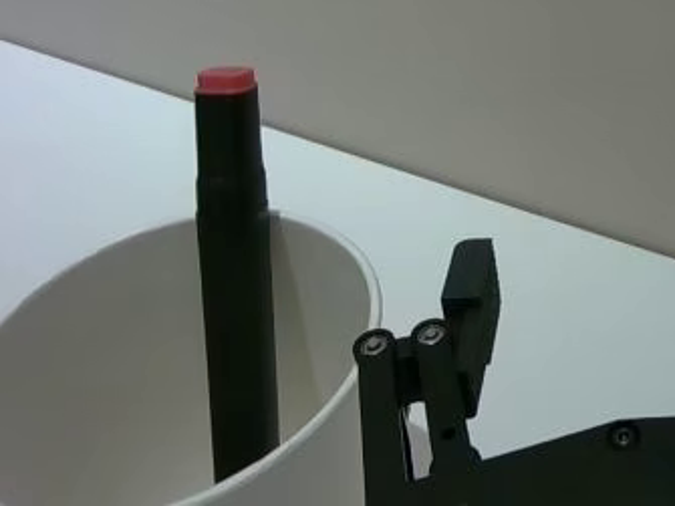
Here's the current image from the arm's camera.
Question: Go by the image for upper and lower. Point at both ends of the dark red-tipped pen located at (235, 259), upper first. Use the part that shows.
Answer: (223, 67) and (249, 471)

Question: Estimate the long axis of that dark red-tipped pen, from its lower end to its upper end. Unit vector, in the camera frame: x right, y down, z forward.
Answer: x=-0.08, y=-0.91, z=-0.41

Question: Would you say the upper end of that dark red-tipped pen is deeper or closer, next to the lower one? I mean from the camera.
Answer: Closer

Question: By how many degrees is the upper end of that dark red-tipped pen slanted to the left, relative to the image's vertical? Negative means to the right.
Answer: 4

